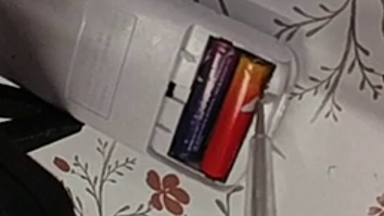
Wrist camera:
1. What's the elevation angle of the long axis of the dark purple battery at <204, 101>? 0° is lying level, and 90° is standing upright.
1°
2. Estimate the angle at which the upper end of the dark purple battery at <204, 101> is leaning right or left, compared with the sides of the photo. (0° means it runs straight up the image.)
20° right
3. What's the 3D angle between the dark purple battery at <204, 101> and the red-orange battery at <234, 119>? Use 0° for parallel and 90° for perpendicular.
1°
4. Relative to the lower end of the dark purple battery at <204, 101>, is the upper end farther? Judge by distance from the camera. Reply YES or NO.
NO
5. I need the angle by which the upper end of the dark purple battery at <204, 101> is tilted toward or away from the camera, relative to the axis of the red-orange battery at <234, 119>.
0°
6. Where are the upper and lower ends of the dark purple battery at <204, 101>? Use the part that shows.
<227, 41> and <182, 162>
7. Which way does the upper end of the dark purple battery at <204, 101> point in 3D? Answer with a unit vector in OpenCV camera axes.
x=0.31, y=-0.86, z=-0.40
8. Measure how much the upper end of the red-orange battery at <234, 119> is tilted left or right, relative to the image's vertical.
21° right
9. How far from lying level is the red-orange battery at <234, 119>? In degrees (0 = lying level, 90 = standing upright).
1°
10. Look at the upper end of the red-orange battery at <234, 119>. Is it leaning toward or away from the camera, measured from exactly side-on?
Toward
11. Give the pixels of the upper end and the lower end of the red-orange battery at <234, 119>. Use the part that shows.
<257, 59> and <211, 179>
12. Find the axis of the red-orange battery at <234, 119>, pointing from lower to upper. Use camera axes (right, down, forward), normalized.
x=0.30, y=-0.86, z=-0.40
